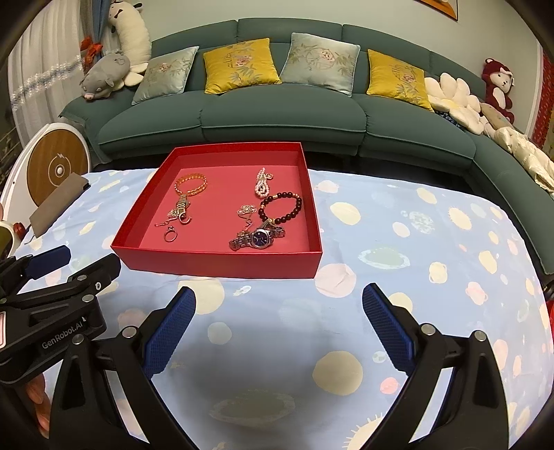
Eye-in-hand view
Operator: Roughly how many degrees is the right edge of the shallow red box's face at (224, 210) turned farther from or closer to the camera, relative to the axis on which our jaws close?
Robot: 0°
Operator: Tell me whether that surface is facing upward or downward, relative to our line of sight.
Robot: up
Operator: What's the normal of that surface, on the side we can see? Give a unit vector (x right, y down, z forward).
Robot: [0.00, -0.68, -0.73]
